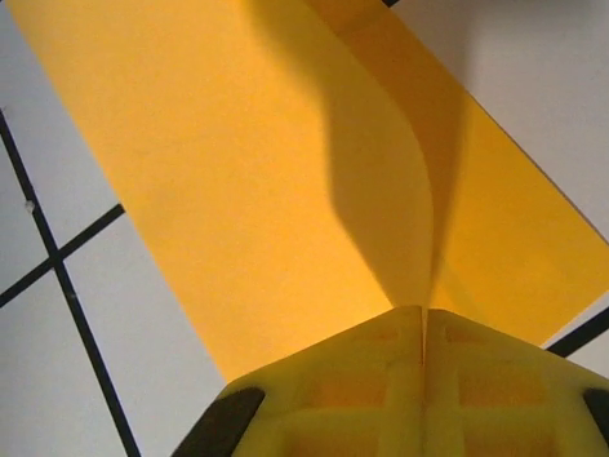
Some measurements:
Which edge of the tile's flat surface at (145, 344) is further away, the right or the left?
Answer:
Left
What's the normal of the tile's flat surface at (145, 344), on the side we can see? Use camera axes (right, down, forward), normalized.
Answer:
[-0.44, -0.05, -0.90]
